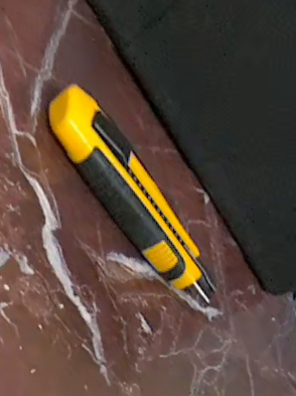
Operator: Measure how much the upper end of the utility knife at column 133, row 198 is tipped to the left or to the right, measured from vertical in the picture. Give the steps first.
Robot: Ends: upper column 58, row 94; lower column 207, row 301
Result: 36° left
